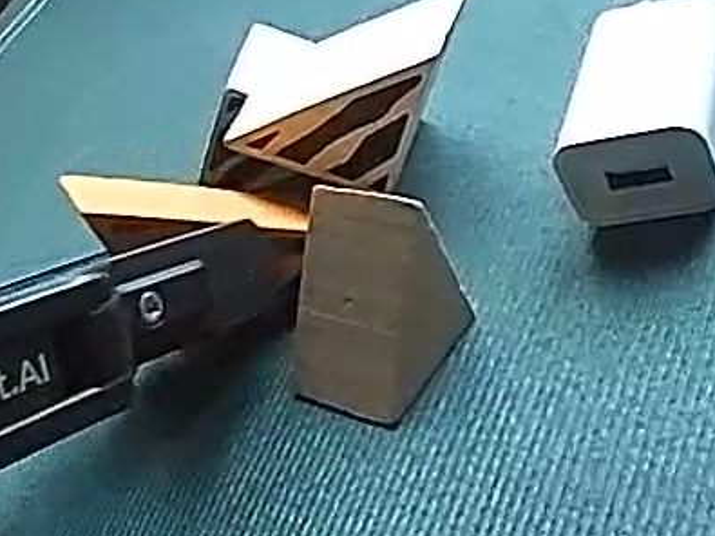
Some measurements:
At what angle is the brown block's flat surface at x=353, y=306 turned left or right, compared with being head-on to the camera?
Left by 41°.
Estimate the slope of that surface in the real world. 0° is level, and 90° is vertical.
43°.
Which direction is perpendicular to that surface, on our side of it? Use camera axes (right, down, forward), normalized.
x=-0.65, y=-0.01, z=-0.76
